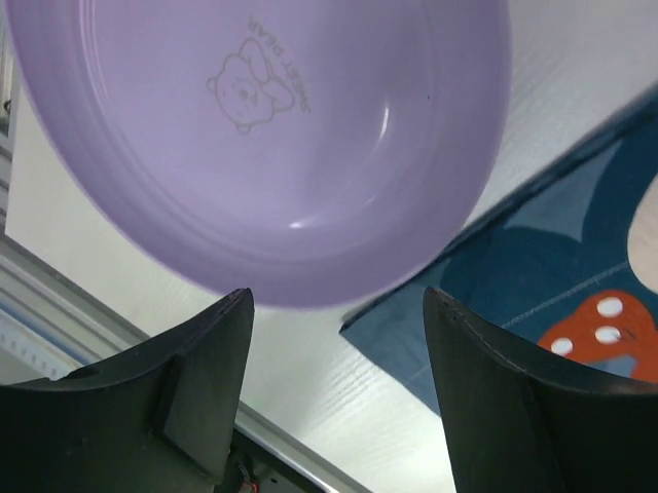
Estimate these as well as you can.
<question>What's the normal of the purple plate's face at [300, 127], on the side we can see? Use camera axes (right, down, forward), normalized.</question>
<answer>x=-0.32, y=0.50, z=-0.80</answer>
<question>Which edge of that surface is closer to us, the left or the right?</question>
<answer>the right edge</answer>
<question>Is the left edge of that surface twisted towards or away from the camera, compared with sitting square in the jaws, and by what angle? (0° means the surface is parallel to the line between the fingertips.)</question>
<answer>17° away from the camera</answer>
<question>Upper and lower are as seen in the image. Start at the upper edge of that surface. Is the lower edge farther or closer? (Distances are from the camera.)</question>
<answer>farther</answer>
